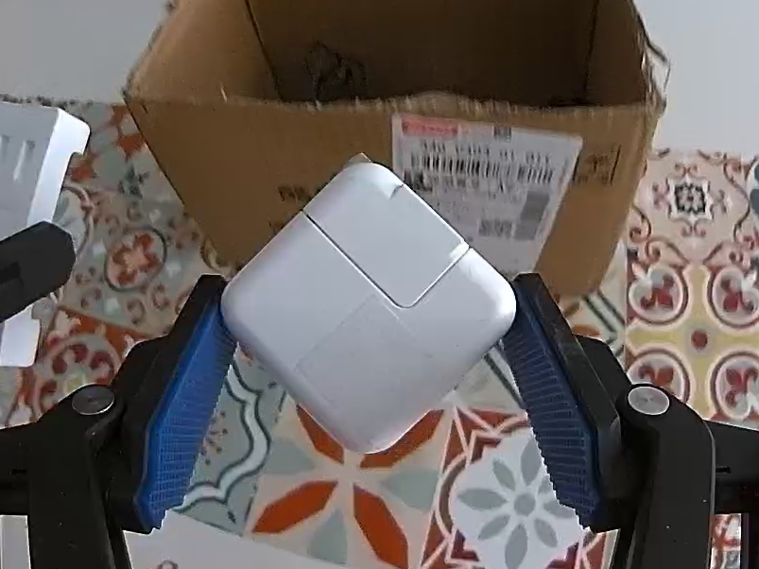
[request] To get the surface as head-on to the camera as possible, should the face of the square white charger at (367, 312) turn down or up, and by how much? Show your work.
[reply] Normal (right, down, forward): [-0.04, 0.00, -1.00]
Result: turn it up by 3°
